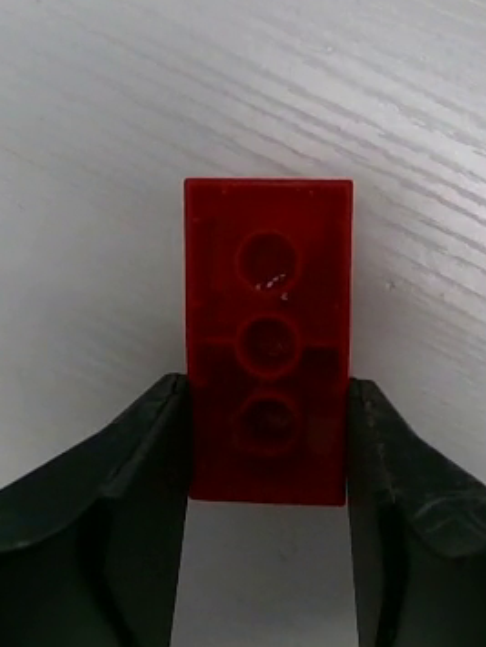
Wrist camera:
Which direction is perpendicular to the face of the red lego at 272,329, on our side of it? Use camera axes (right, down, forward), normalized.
(-0.15, 0.19, -0.97)

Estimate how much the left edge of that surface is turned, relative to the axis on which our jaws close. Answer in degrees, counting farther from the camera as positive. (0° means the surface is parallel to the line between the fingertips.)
4

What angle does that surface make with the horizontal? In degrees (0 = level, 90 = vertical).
3°

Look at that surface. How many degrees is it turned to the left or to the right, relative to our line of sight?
to the left by 7°

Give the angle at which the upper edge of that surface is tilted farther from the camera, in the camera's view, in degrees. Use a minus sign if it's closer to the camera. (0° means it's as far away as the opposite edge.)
-12

